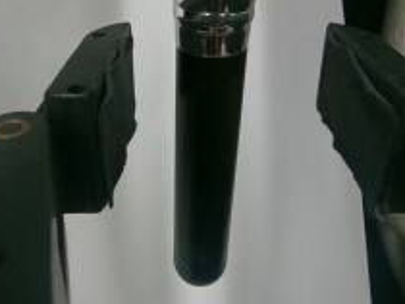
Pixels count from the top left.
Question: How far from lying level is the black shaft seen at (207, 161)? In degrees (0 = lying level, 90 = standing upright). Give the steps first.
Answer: Ends: upper (211, 51); lower (202, 284)
Axis, lower to upper (right, down, forward): (0.03, -0.83, -0.55)
Up: (0.14, -0.10, -0.98)
Result: 39°

